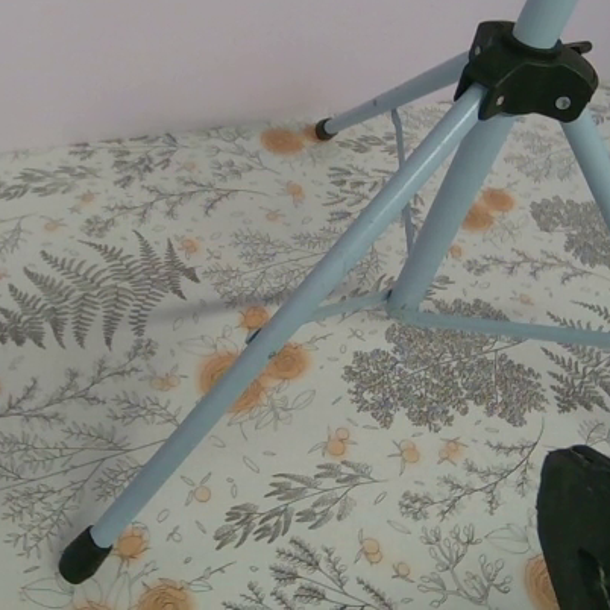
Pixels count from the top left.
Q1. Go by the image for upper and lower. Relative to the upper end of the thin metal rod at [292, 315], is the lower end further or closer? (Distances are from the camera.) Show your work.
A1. Ends: lower [95, 541]; upper [486, 90]
Axis, upper to lower (right, down, forward): (-0.65, 0.75, 0.14)
Result: Further

